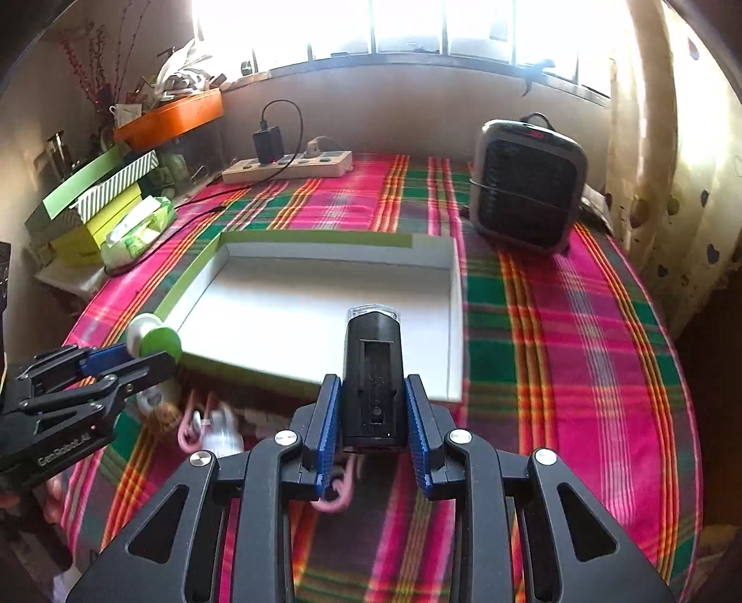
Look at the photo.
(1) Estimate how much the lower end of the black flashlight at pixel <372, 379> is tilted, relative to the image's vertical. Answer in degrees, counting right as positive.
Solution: 1
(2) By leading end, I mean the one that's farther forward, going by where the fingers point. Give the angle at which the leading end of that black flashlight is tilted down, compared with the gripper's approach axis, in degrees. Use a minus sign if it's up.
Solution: -44
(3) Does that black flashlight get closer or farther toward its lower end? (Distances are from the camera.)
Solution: Closer.
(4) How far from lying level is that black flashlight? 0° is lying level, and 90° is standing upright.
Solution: 10°.
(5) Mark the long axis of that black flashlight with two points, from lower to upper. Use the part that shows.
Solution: <374, 451> and <371, 306>
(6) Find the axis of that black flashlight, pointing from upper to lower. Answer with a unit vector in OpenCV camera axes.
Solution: (0.01, 0.83, -0.55)
